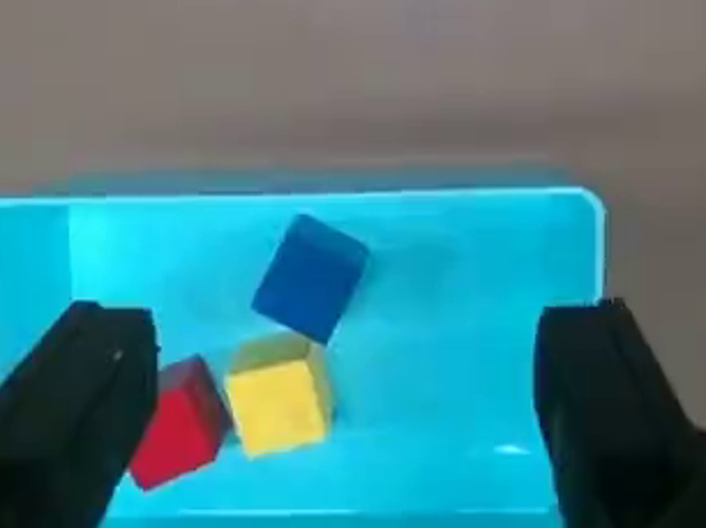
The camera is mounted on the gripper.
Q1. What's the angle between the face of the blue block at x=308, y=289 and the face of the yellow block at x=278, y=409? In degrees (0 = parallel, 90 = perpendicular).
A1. 8 degrees.

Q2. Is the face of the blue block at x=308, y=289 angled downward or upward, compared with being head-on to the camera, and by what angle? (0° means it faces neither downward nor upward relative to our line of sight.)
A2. 13 degrees down.

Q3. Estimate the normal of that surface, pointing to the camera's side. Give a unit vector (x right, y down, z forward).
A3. [-0.09, 0.19, -0.98]

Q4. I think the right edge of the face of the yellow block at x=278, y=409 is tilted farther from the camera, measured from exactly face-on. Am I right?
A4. No.

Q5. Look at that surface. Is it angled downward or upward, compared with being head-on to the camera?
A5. Down.

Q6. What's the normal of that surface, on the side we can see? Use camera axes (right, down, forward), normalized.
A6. [-0.10, 0.33, -0.94]

